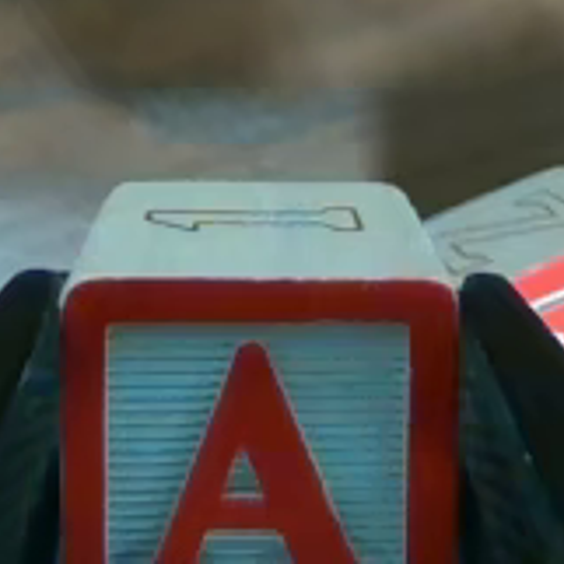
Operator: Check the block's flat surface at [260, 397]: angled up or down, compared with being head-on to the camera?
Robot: down
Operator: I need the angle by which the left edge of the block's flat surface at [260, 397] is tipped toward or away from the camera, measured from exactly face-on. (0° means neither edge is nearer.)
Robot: 2° toward the camera
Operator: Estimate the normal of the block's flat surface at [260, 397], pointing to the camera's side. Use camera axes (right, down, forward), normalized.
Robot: x=0.05, y=0.23, z=-0.97
